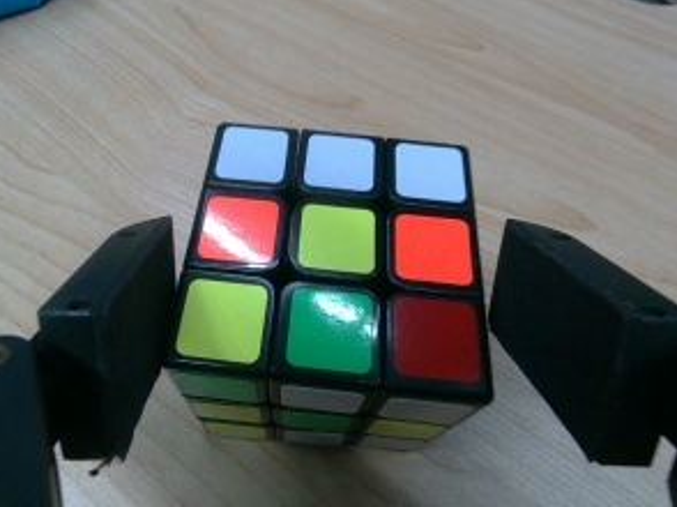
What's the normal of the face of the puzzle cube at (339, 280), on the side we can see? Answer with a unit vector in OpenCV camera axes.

x=0.05, y=-0.51, z=-0.86

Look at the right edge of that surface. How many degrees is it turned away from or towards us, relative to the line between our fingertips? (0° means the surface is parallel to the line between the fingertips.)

towards us by 3 degrees

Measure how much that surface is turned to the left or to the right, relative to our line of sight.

to the right by 3 degrees

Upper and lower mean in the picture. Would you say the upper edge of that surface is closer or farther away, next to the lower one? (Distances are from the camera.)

farther away

